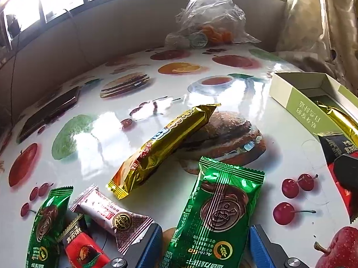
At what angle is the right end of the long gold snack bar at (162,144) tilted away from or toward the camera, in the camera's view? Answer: Away by 27°
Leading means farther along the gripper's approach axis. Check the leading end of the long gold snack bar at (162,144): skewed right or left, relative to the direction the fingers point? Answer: Right
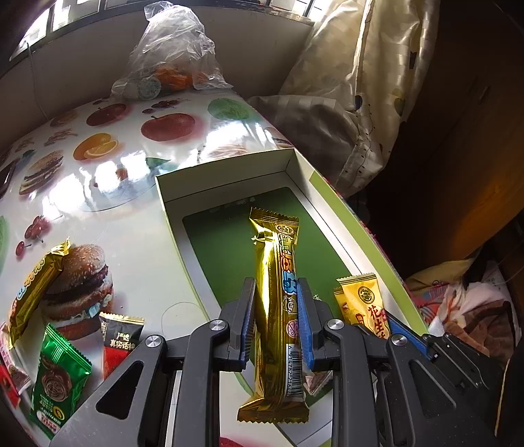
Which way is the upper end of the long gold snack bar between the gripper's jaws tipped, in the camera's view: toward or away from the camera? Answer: Away
